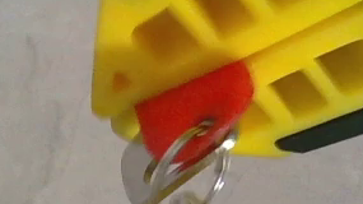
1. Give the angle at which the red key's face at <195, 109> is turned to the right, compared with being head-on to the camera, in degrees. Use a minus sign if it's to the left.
-37
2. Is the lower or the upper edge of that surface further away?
the upper edge
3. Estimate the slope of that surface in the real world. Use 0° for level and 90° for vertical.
44 degrees
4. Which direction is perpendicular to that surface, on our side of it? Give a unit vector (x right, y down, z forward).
x=-0.58, y=-0.34, z=-0.74
